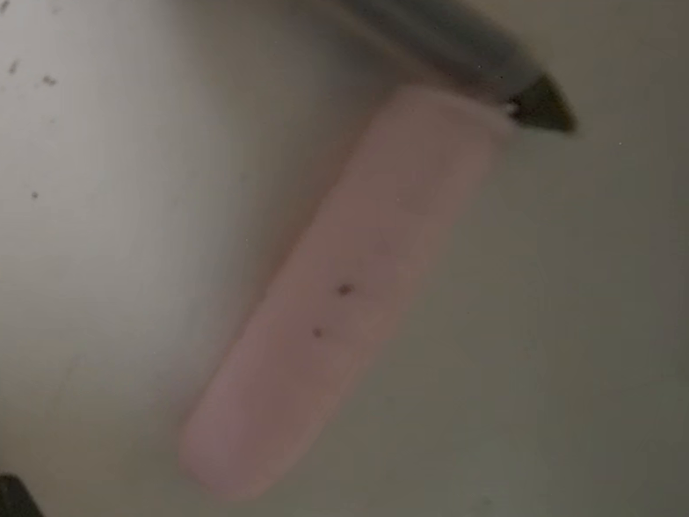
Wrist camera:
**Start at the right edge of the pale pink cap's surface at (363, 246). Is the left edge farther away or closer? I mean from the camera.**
Closer

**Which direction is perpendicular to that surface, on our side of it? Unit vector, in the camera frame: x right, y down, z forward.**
(0.57, 0.30, -0.76)

